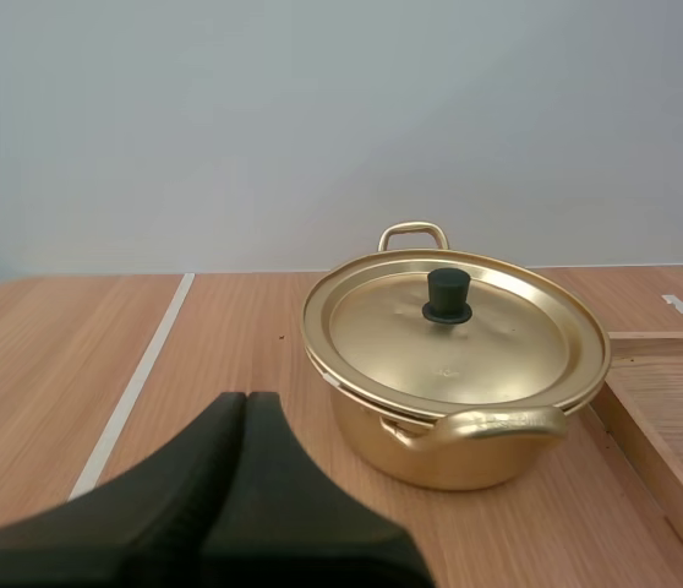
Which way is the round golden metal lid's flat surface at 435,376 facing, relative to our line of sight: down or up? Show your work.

Normal (right, down, forward): (-0.05, -0.87, -0.49)
Result: Up.

